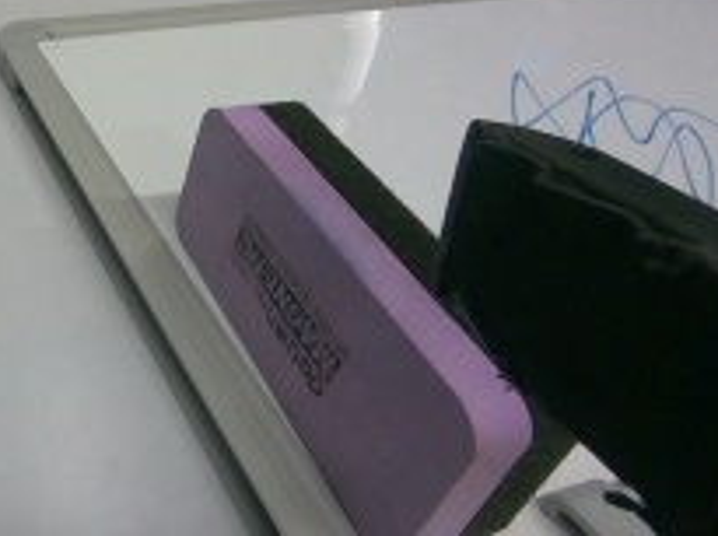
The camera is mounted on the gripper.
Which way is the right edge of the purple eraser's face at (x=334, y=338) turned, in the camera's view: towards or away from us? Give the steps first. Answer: Normal (right, down, forward): (-0.76, 0.12, -0.64)
Result: towards
